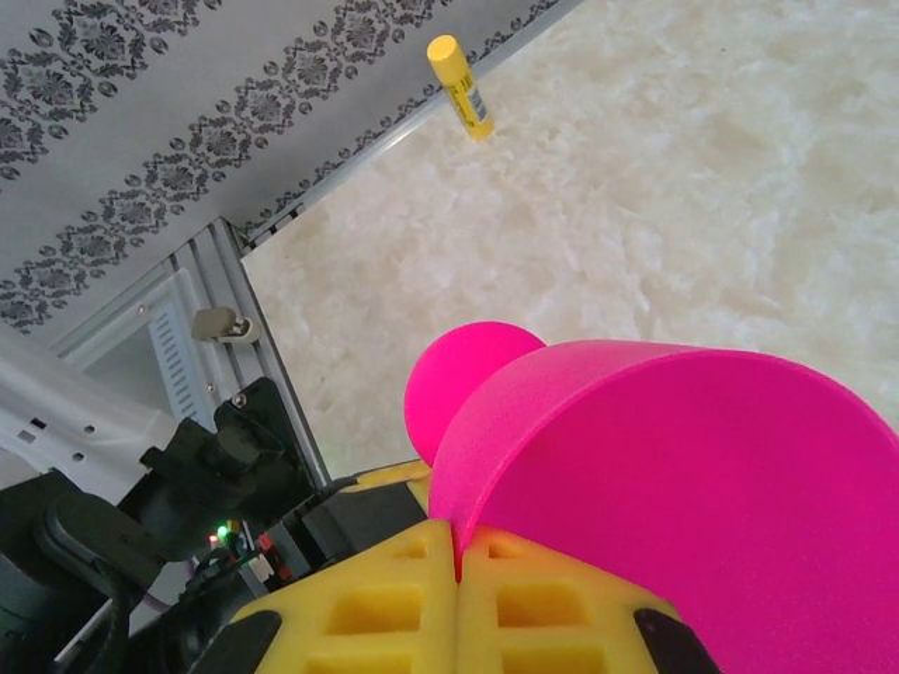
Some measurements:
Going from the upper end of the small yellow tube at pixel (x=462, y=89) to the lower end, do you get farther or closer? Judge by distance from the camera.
Farther.
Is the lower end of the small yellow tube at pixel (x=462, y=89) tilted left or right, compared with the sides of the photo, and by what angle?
Right by 27 degrees.
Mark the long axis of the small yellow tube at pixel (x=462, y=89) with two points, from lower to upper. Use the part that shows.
(x=486, y=136) and (x=436, y=39)
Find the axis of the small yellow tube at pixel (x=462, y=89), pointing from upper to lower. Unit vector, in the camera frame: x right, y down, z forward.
[0.38, 0.31, 0.87]
